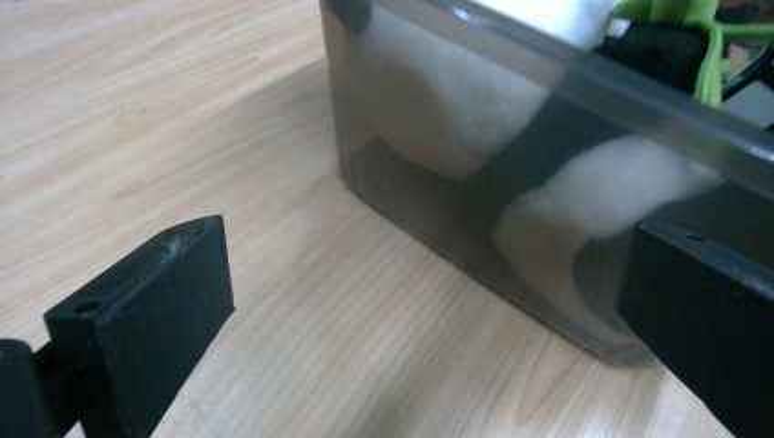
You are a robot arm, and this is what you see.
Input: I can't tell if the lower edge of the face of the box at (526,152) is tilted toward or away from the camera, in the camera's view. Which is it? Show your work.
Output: Normal (right, down, forward): (-0.62, 0.61, -0.50)
Result: away
